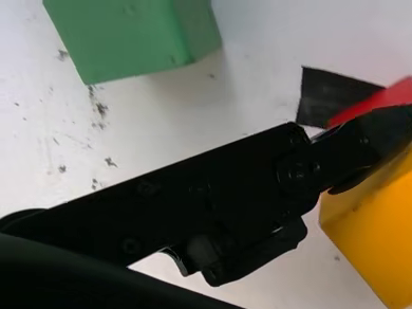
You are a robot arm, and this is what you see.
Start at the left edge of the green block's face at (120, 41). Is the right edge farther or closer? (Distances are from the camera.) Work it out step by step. Normal (right, down, forward): x=-0.33, y=0.40, z=-0.86
Result: closer
